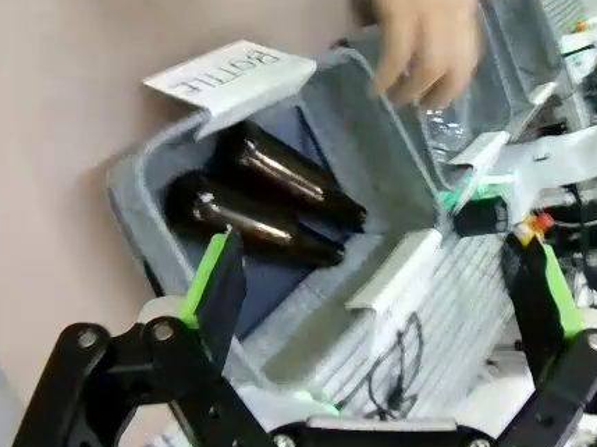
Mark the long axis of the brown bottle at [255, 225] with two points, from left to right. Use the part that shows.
[169, 186] and [341, 261]
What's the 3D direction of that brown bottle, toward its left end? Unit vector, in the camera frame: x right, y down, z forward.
[-0.68, -0.31, -0.66]
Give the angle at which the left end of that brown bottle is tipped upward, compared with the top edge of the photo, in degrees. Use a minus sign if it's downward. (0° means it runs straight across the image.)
24
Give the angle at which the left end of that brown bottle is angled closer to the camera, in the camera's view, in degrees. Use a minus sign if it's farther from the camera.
39
